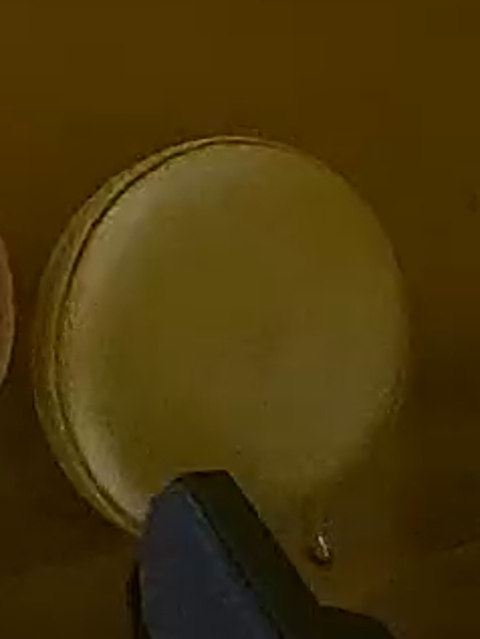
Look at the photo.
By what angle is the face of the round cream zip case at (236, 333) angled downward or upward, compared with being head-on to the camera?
down by 3°
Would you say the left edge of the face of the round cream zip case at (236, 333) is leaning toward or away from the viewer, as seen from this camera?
toward
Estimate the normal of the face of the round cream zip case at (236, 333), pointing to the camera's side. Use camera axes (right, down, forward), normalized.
[0.48, 0.03, -0.88]
